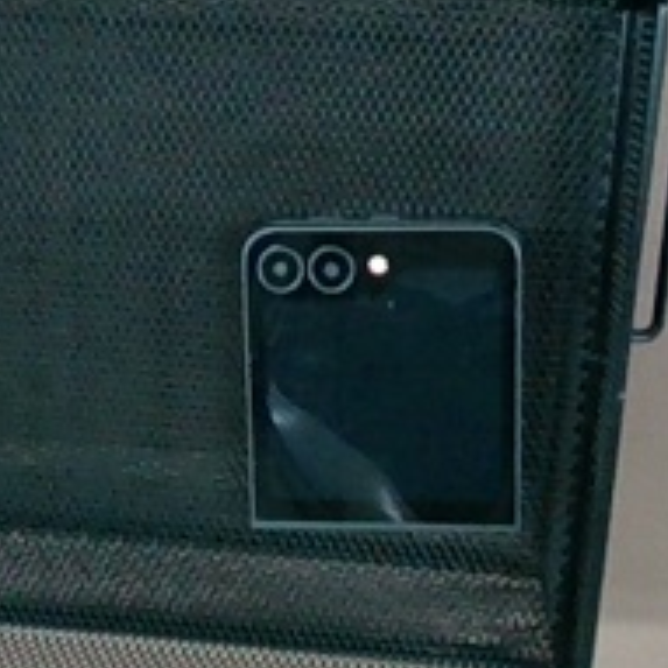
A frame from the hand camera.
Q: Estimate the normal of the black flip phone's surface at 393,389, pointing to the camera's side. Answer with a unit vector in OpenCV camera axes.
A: (-0.10, 0.23, -0.97)
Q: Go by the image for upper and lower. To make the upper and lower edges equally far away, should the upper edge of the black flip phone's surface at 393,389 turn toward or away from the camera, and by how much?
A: turn it away from the camera by 15°
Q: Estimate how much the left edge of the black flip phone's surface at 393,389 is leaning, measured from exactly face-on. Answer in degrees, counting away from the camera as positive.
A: 3
